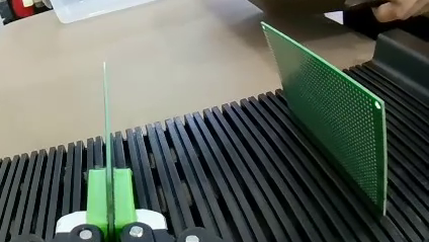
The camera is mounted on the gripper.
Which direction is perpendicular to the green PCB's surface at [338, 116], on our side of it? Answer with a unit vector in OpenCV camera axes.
x=-0.89, y=0.45, z=-0.05
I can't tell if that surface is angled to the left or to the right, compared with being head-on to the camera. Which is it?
Left
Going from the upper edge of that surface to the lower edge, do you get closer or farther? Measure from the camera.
Farther
